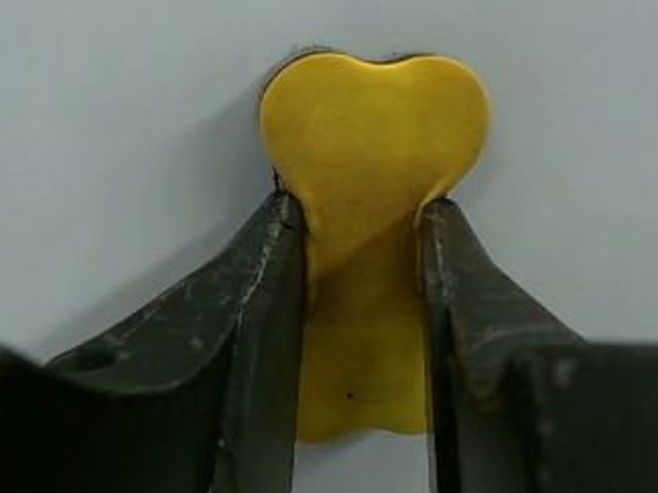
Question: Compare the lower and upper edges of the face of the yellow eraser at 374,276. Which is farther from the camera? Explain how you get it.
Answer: Normal (right, down, forward): (0.09, 0.37, -0.92)
Result: The lower edge

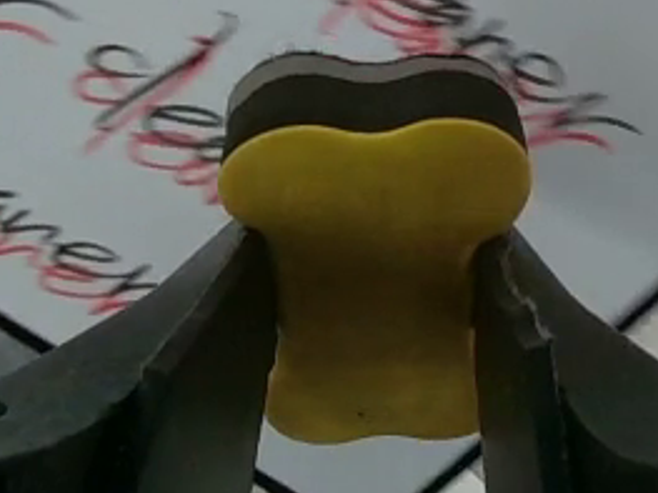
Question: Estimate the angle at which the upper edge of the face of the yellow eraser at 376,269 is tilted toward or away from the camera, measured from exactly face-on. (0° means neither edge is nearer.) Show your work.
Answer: Normal (right, down, forward): (0.01, 0.66, -0.75)
Result: Toward the camera by 42 degrees

